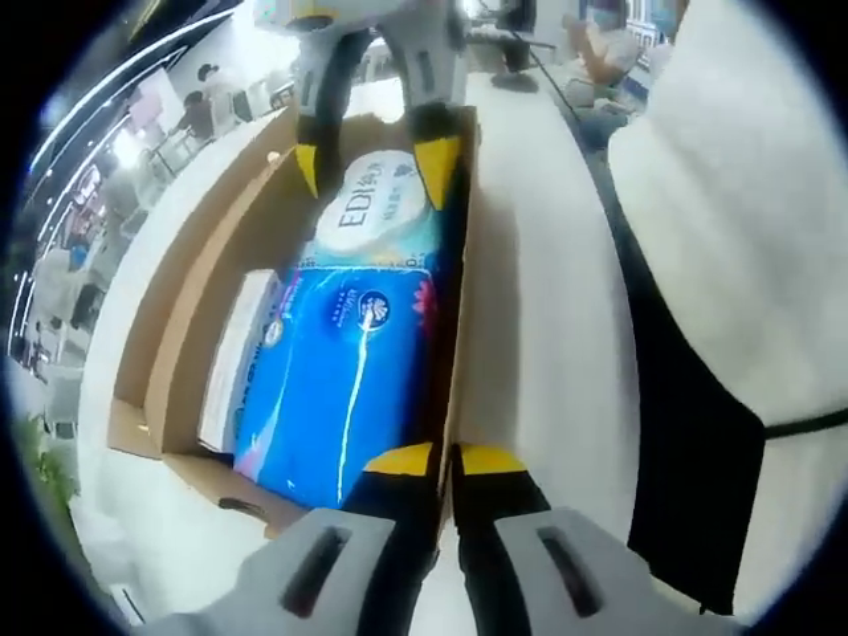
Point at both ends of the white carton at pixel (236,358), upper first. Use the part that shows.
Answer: (272,270) and (213,451)
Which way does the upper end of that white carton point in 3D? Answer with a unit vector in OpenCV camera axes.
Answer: [0.17, -0.89, 0.43]
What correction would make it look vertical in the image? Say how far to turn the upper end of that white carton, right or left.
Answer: Turn it 18° left.
